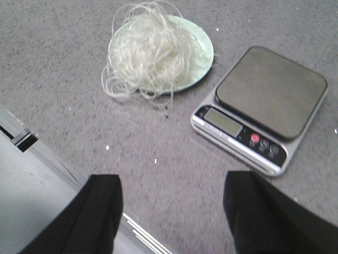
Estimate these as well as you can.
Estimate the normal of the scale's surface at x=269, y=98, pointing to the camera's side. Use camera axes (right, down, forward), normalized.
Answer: [0.03, -0.47, -0.88]
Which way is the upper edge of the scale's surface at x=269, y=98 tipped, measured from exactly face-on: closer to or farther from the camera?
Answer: farther
